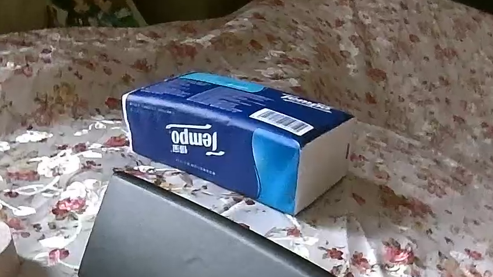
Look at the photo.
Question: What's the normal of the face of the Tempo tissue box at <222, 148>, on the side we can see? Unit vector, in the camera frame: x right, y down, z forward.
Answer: x=-0.56, y=0.29, z=-0.78

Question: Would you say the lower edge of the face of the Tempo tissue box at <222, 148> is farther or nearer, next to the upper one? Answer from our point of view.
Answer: Farther

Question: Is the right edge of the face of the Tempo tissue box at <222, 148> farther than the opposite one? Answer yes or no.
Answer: No

